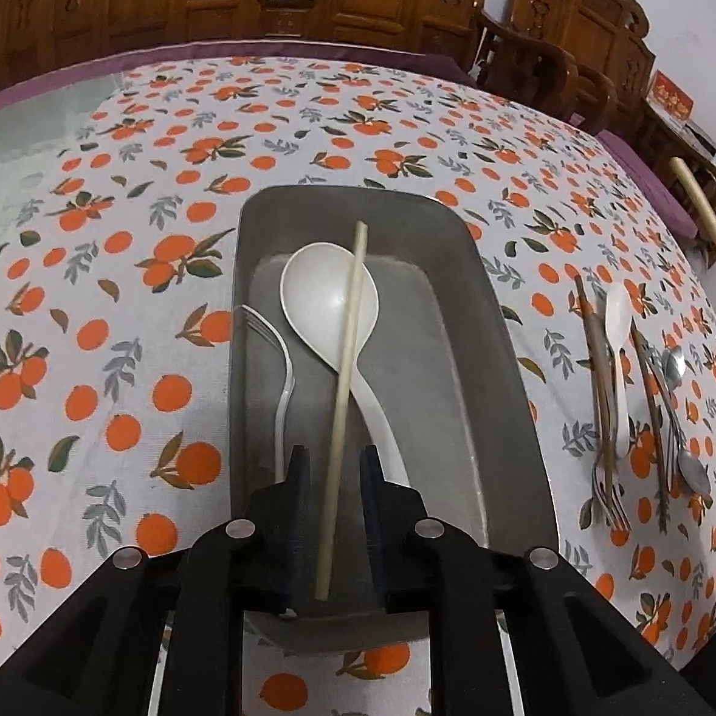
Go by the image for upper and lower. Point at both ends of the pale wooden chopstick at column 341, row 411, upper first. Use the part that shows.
column 362, row 221 and column 318, row 600

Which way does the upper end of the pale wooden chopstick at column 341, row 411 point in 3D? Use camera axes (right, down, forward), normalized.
[0.10, -0.94, 0.34]

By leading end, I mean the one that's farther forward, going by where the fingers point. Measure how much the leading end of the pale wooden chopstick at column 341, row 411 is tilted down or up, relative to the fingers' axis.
56° up.

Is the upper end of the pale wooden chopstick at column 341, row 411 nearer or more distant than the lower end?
More distant.

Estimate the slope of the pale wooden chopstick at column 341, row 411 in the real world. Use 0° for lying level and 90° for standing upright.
9°.

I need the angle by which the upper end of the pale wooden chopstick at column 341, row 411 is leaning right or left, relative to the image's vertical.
7° right.

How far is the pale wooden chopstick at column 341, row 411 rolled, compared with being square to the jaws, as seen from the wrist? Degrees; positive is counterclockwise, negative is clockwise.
-8

